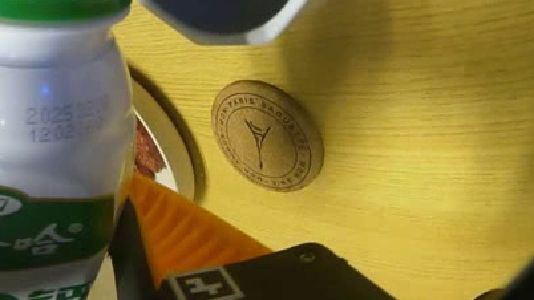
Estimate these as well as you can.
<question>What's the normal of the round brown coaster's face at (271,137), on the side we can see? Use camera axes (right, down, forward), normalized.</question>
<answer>(-0.62, 0.51, -0.59)</answer>
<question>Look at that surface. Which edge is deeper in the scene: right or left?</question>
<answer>Left</answer>
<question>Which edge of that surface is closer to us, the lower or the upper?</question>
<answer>Upper</answer>
